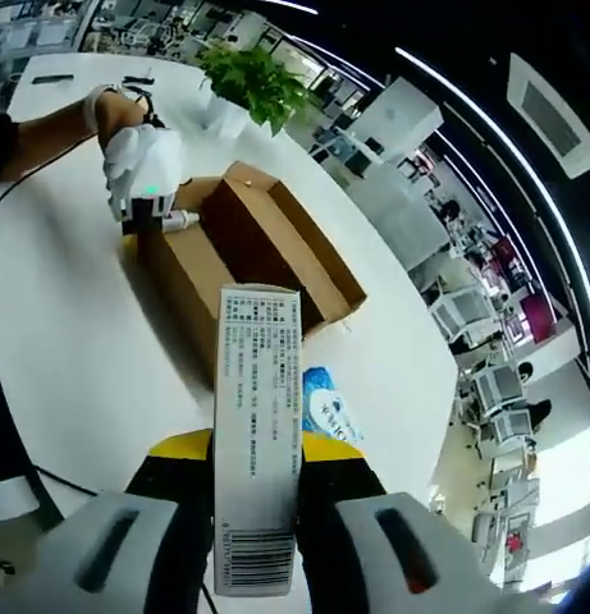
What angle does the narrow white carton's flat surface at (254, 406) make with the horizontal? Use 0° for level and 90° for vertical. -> 27 deg.
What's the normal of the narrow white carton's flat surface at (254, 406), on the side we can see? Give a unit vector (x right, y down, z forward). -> x=0.26, y=-0.32, z=-0.91
